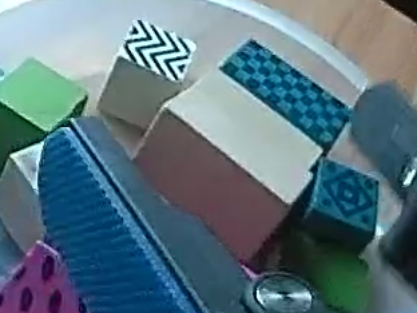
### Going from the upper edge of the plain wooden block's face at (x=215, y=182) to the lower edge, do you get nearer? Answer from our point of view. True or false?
False.

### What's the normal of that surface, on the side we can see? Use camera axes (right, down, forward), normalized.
x=-0.37, y=0.35, z=-0.86

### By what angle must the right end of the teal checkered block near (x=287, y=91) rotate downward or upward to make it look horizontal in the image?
Turn it 35° up.

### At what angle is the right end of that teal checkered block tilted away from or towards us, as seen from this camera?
7° towards.

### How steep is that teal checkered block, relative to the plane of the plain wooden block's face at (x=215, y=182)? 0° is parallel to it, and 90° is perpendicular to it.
3°.

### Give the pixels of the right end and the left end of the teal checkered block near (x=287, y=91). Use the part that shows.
(x=341, y=130) and (x=231, y=51)

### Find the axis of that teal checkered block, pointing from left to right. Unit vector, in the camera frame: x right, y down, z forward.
x=0.79, y=0.59, z=-0.15

